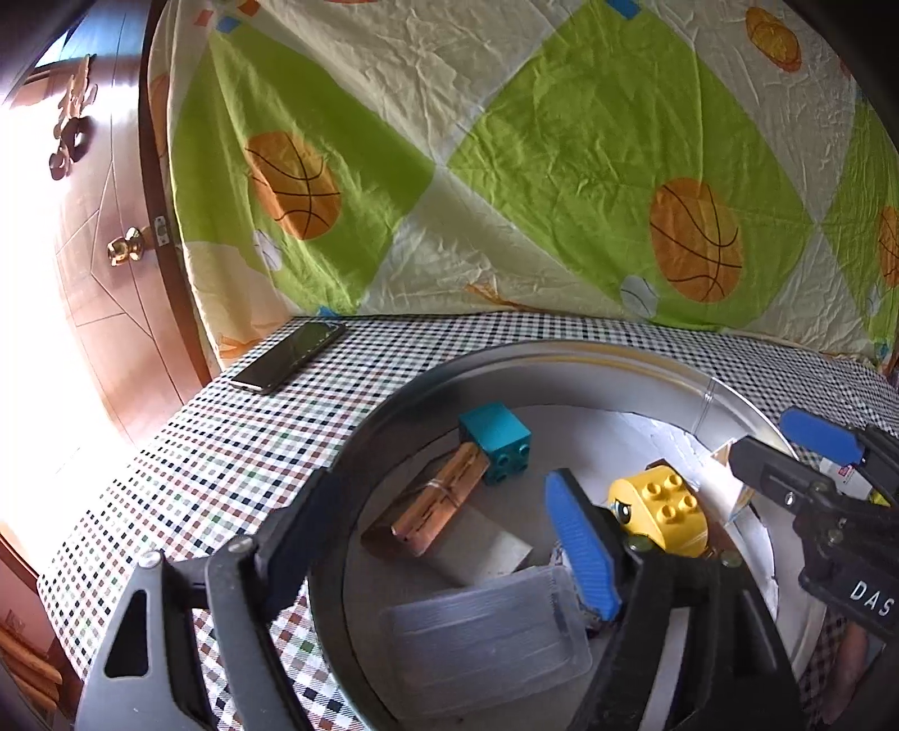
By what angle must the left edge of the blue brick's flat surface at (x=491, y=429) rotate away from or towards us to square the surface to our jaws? turn it towards us by 6 degrees
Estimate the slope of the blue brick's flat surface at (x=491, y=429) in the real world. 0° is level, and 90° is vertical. 4 degrees
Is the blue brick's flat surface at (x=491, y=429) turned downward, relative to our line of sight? no
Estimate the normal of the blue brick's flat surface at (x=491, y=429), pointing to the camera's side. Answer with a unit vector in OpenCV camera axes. x=-0.08, y=-0.82, z=-0.56
